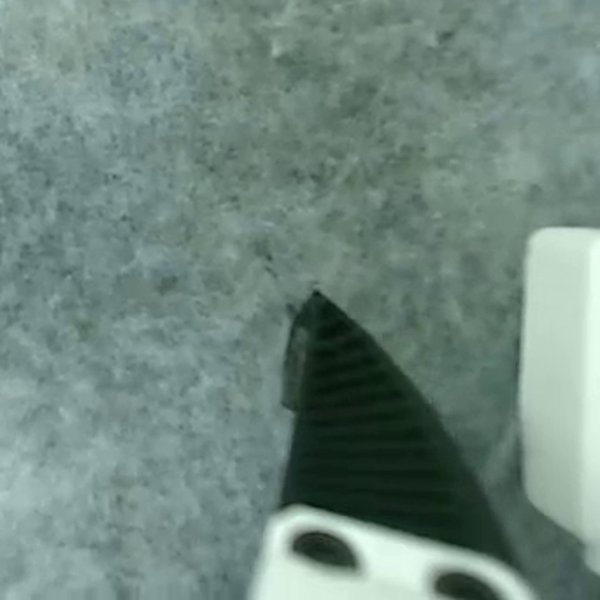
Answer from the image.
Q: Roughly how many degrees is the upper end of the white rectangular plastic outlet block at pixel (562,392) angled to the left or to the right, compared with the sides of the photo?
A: 0 degrees.
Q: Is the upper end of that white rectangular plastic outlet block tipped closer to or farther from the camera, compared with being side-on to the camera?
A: Closer.
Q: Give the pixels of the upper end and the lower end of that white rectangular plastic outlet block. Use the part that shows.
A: (559,229) and (561,566)
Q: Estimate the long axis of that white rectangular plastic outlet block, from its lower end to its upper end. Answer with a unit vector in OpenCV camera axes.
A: (0.02, -1.00, -0.08)
